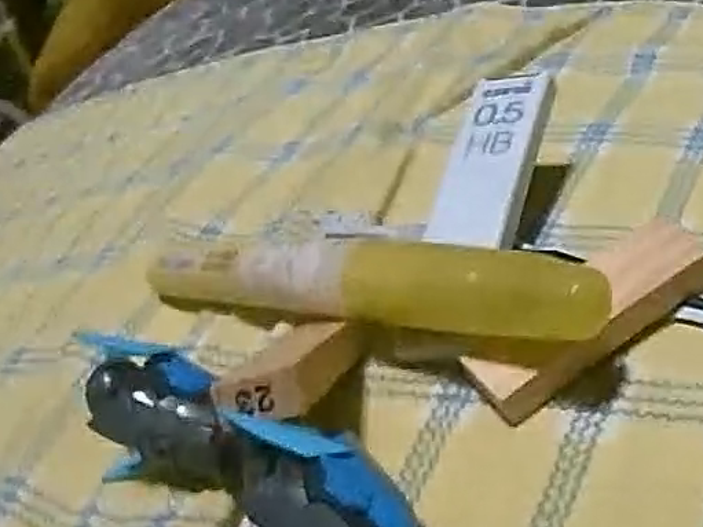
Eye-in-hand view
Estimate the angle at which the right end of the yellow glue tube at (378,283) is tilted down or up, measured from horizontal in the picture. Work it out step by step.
Ends: right (609,314); left (148,269)
Result: down by 6°
